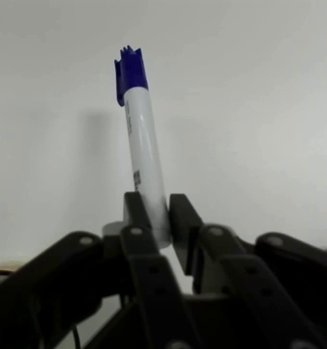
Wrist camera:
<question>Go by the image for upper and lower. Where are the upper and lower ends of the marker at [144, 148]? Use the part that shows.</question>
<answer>[126, 46] and [163, 247]</answer>
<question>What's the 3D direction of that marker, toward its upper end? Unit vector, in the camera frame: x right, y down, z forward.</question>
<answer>(-0.18, -0.86, 0.48)</answer>
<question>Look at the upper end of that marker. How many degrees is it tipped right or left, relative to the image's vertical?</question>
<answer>11° left</answer>
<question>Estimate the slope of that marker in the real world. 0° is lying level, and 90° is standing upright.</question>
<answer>26°</answer>
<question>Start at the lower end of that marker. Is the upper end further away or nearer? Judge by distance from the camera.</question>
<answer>further away</answer>
